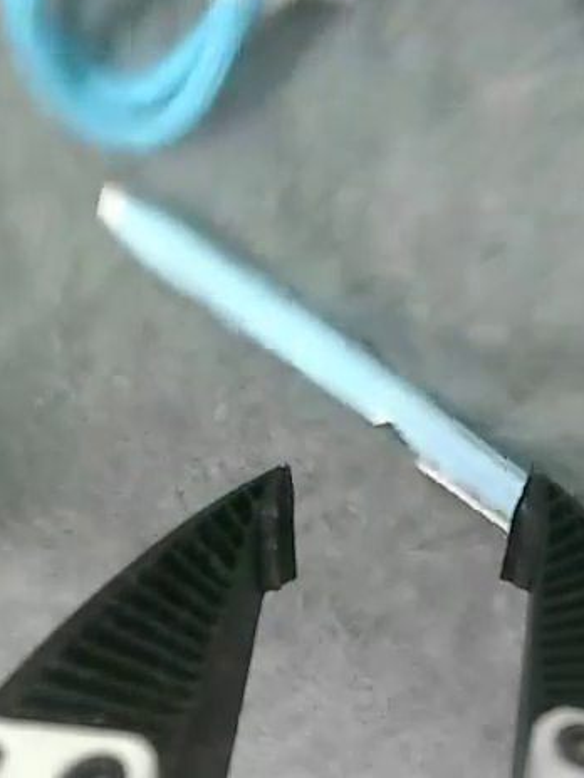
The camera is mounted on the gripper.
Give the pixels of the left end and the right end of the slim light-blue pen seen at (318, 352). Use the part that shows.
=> (99, 192) and (526, 504)
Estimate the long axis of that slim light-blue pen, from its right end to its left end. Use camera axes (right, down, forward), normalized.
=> (-0.81, -0.58, -0.07)
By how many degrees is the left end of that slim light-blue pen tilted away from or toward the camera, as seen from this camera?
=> Toward by 5 degrees
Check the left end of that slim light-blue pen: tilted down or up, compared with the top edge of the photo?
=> Up
